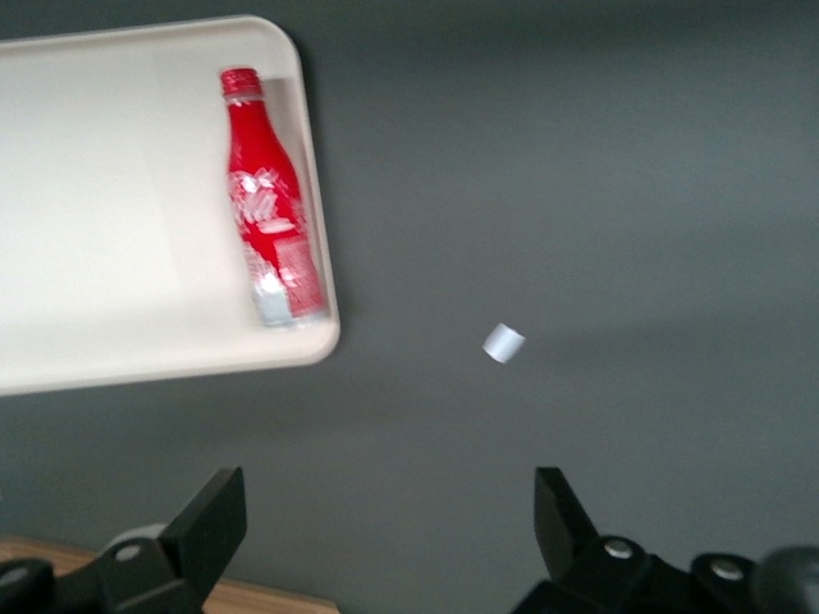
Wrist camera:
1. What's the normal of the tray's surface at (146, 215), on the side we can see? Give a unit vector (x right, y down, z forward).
[0.01, 0.21, -0.98]
